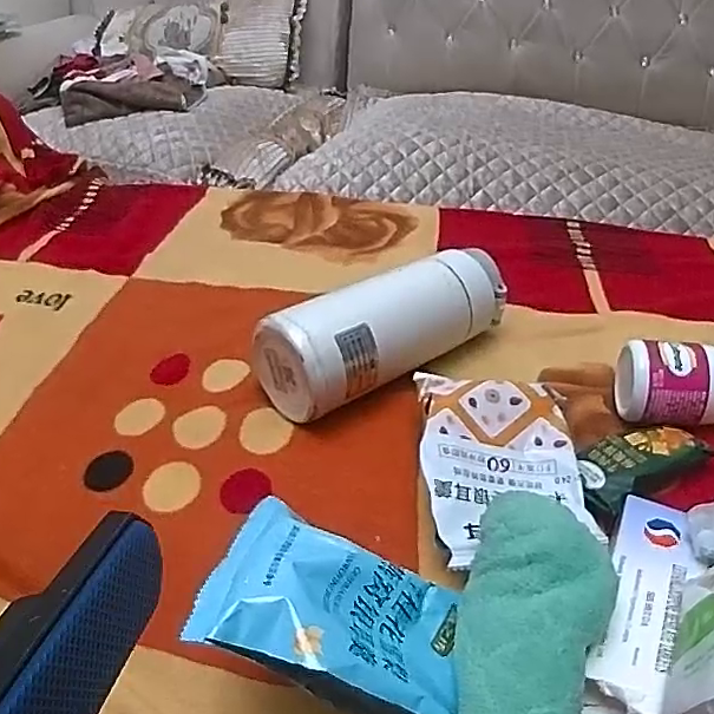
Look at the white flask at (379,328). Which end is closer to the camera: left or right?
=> left
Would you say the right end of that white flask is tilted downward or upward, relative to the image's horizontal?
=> up
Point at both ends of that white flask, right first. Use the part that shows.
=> (501,274) and (258,382)
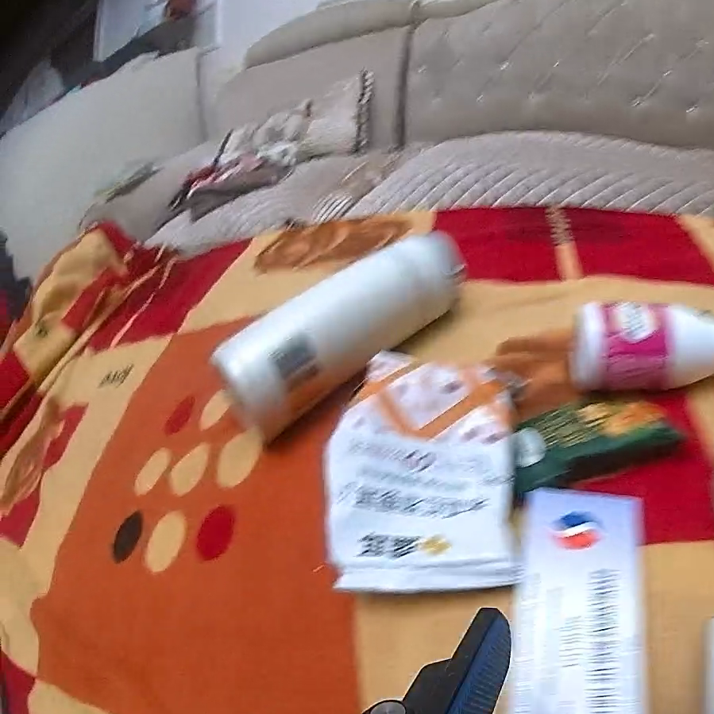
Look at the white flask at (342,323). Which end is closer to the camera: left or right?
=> left
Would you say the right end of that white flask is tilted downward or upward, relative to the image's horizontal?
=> up
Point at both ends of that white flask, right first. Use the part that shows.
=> (460,254) and (233,404)
